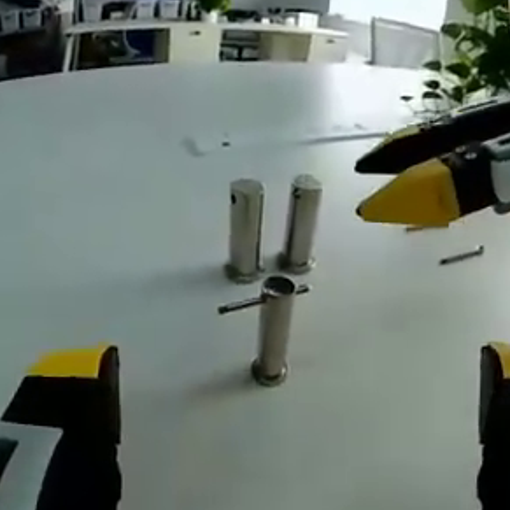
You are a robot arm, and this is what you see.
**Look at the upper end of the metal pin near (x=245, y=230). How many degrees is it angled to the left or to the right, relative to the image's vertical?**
0 degrees

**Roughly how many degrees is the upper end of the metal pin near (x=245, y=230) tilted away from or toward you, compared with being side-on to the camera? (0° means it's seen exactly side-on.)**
35 degrees toward

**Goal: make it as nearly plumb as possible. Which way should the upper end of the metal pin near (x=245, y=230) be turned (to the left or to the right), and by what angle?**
turn it 3 degrees right

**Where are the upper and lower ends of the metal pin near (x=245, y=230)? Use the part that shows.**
(x=245, y=179) and (x=245, y=281)

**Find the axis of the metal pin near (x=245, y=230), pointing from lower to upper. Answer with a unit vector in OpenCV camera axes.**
[0.01, -0.79, -0.61]

